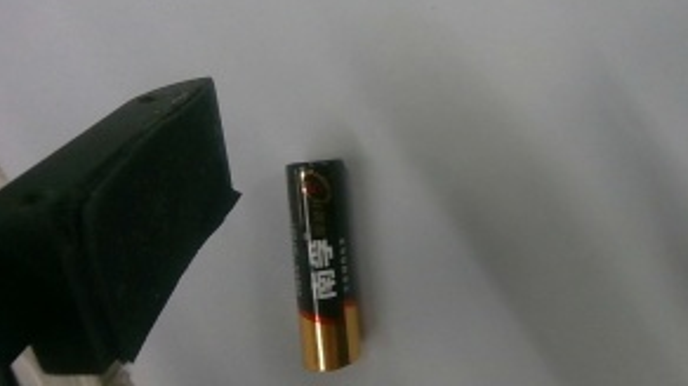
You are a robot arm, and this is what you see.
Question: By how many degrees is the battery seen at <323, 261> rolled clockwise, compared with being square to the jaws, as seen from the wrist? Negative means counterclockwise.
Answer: -7

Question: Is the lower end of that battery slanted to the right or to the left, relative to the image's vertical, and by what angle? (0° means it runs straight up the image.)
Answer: To the right by 6°.

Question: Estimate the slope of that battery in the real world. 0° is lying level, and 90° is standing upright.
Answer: 0°.

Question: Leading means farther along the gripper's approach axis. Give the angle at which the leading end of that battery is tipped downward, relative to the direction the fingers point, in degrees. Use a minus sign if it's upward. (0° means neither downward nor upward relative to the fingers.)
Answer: -70

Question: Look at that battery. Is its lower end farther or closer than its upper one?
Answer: Farther.

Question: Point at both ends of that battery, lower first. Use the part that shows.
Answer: <334, 370> and <313, 161>

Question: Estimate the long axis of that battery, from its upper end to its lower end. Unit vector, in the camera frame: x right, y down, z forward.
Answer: (0.11, 0.99, 0.12)

